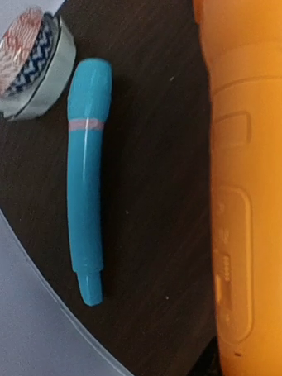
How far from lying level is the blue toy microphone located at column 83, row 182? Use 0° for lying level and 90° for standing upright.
4 degrees
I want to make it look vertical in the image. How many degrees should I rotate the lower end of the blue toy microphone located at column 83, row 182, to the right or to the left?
Turn it right by 1 degree
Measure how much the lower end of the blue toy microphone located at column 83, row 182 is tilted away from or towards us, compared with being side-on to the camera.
0 degrees
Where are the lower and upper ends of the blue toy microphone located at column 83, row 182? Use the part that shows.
column 92, row 305 and column 96, row 59
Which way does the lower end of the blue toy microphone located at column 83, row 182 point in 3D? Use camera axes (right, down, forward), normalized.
(-0.01, 1.00, 0.02)
